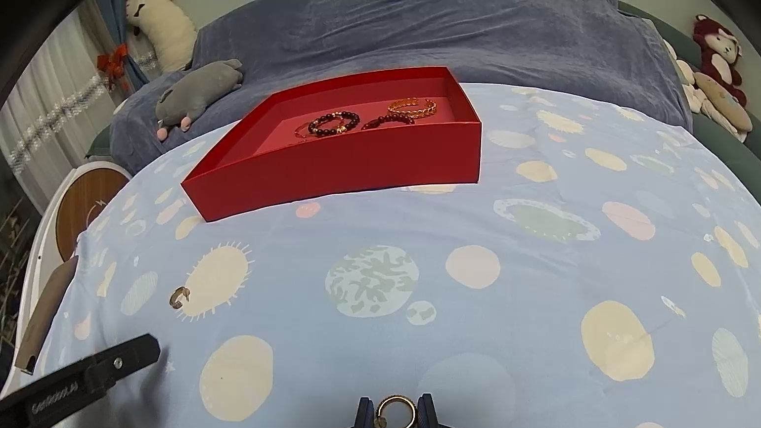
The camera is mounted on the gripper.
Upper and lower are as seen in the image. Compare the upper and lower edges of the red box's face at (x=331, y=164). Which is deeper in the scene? the lower edge
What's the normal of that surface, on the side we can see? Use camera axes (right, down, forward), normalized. [-0.06, 0.63, -0.77]
